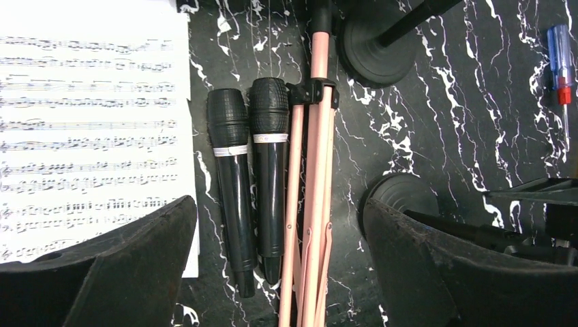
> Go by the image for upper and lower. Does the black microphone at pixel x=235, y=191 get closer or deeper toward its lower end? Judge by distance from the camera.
Deeper.
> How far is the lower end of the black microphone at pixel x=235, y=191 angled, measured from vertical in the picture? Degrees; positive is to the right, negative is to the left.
6
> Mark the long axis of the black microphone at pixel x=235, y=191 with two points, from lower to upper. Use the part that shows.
x=247, y=297 and x=223, y=89
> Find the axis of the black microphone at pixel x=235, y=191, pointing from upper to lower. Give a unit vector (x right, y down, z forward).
x=0.08, y=0.99, z=0.12
